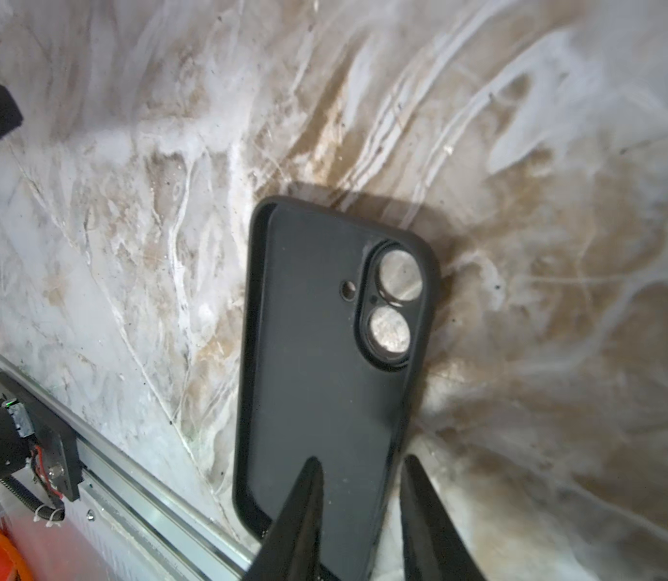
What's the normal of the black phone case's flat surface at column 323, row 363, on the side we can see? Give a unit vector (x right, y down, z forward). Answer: (-0.57, 0.19, -0.80)
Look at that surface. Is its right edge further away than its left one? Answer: No.
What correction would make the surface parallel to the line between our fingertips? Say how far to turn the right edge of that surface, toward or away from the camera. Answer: Turn it away from the camera by 31 degrees.
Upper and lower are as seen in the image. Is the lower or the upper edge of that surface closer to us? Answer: Upper.
